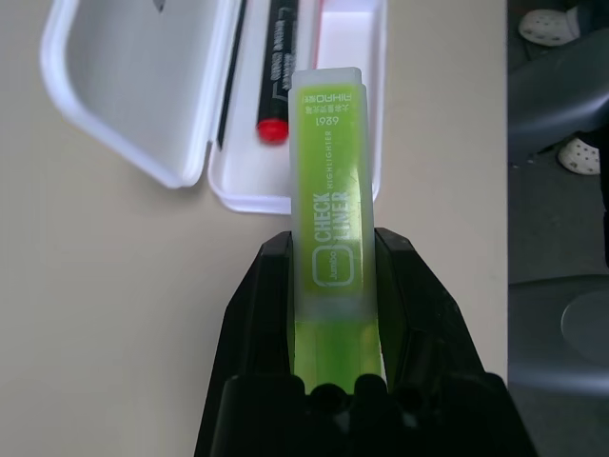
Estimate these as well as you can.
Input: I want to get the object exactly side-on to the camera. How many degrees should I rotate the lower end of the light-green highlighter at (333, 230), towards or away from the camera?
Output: Turn it 9° away from the camera
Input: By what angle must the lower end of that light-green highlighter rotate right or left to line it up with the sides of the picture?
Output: Turn it 1° left
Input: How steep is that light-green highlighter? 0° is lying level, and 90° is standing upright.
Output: 10°
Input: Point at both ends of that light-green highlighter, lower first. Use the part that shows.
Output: (336, 392) and (330, 68)
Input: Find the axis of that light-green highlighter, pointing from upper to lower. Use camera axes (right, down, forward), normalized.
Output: (0.01, 0.99, -0.14)
